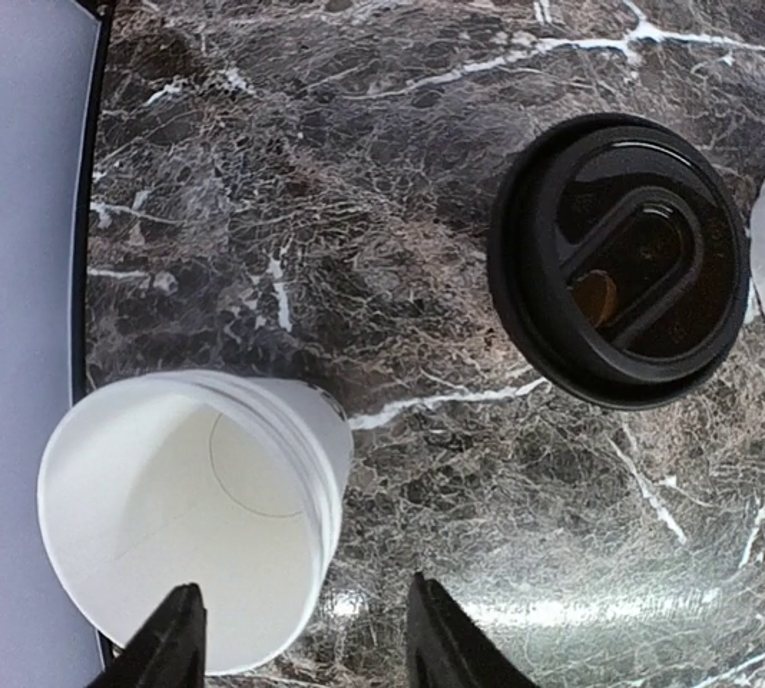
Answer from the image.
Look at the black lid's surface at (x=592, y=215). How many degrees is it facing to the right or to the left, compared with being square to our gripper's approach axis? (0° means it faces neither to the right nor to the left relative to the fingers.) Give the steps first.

Normal (right, down, forward): x=-0.08, y=0.02, z=-1.00
Fingers: x=-0.16, y=-0.40, z=0.90
Result: 15 degrees to the left.

